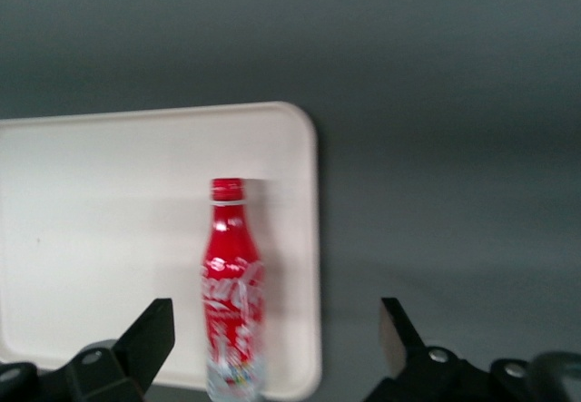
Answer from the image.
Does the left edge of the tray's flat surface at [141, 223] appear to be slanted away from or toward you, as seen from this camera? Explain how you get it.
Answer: Normal (right, down, forward): (-0.21, 0.07, -0.97)
Result: Away.
